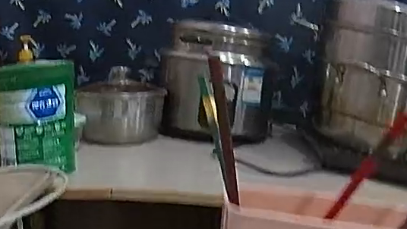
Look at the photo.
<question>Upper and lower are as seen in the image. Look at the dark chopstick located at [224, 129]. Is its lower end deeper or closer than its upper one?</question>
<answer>deeper</answer>
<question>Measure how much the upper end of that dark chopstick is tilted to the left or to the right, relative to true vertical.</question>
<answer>11 deg to the left</answer>
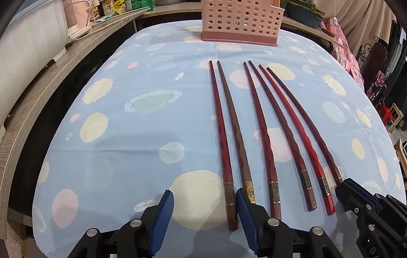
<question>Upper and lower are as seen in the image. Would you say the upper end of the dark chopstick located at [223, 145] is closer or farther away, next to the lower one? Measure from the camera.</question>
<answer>farther away</answer>
